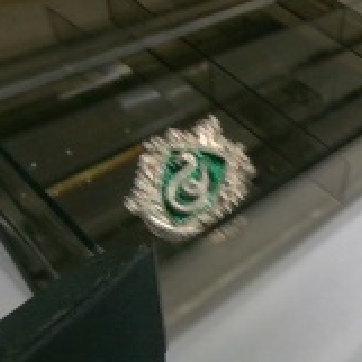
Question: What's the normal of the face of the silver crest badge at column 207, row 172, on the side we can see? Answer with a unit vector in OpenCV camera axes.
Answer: (-0.25, -0.34, -0.91)

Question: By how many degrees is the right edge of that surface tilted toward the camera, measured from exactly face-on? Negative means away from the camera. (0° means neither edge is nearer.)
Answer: 12

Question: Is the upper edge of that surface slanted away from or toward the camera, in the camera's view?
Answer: away from the camera

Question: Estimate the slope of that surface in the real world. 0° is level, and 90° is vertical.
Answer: 24°

